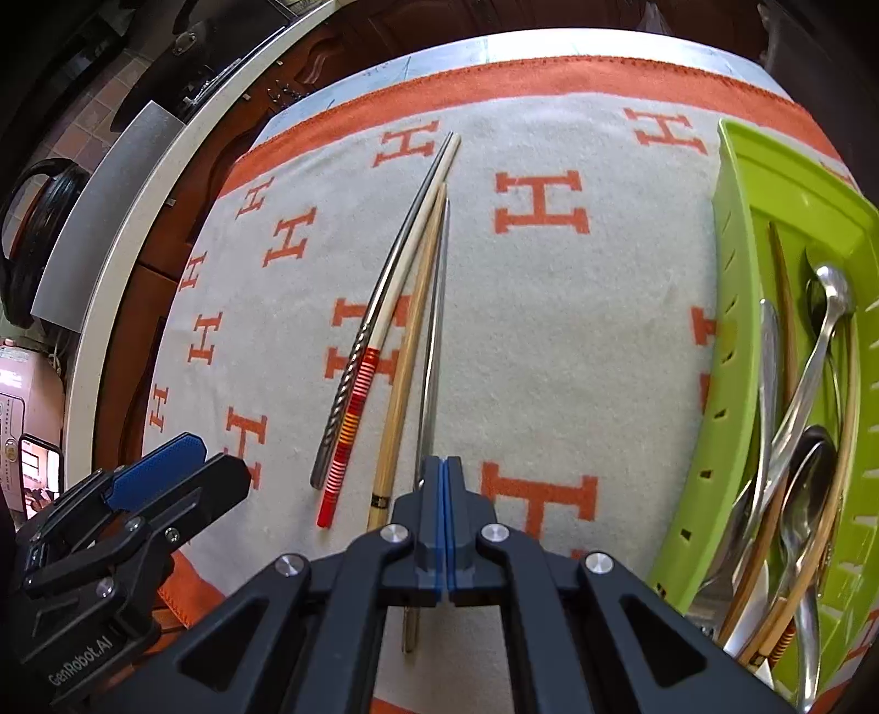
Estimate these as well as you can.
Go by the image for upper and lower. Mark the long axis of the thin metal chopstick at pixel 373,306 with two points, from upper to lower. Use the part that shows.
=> 451,132 and 315,488
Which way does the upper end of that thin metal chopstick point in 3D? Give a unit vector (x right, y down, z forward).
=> (0.30, -0.93, 0.20)
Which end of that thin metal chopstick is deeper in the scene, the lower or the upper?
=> The upper end
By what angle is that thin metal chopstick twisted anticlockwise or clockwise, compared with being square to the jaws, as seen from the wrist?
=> 18° clockwise
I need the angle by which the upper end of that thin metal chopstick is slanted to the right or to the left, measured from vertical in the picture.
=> 21° to the right
